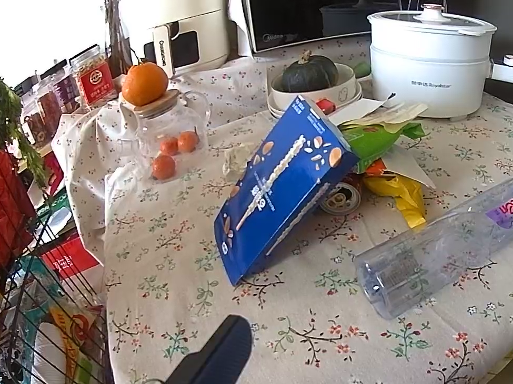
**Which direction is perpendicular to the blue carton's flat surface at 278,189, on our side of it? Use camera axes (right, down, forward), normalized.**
[-0.78, -0.17, -0.60]

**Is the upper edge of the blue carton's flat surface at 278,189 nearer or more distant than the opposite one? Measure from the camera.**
more distant

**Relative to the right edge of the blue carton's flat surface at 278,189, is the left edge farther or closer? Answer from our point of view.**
farther

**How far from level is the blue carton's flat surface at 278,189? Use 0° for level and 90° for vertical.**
48 deg

